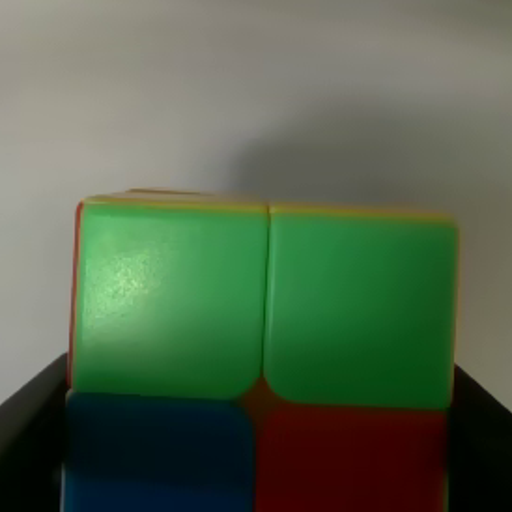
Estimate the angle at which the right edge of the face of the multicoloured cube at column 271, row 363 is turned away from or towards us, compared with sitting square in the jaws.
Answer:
0°
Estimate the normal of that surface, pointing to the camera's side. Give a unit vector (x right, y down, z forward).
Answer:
[-0.01, 0.07, -1.00]
